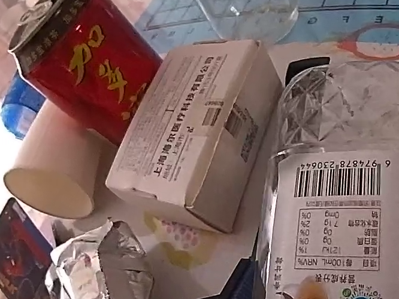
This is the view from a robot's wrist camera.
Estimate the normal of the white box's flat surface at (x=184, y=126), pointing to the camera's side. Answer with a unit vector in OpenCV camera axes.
x=-0.54, y=-0.46, z=-0.71

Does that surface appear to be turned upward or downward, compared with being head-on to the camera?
Up.

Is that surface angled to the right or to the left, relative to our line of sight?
Left.

